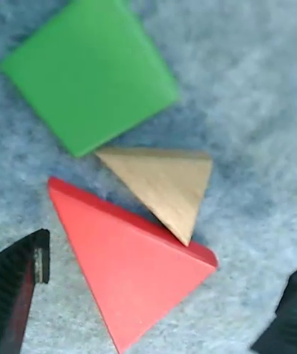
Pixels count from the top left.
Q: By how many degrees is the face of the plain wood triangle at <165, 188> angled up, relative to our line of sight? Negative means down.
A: -33
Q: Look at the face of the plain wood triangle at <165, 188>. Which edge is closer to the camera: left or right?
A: The left edge
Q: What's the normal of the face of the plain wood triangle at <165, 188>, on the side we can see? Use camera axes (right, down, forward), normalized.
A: (0.15, 0.50, -0.85)
